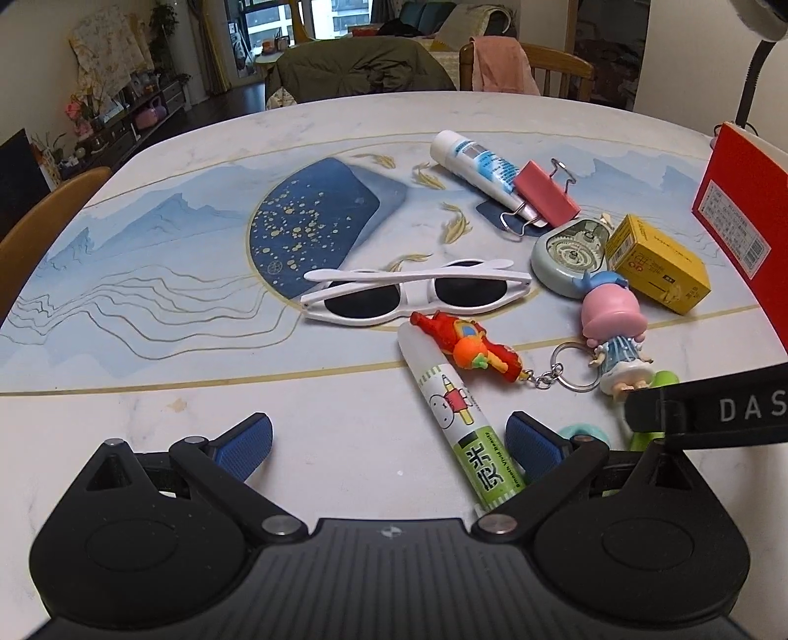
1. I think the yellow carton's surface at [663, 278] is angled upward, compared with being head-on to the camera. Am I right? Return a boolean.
false
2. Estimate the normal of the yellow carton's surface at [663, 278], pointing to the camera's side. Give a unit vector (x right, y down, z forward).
[-0.29, 0.75, -0.59]
